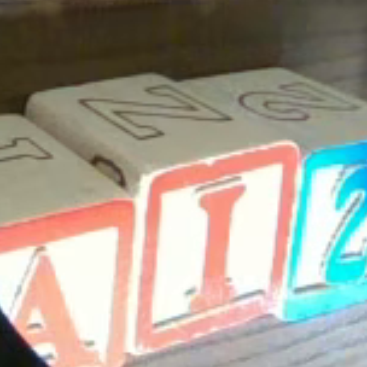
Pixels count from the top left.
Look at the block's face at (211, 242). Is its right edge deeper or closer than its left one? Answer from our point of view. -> deeper
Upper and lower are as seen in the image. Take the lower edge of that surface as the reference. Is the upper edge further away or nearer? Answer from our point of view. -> nearer
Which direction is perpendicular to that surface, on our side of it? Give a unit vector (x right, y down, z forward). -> (0.67, 0.40, -0.63)
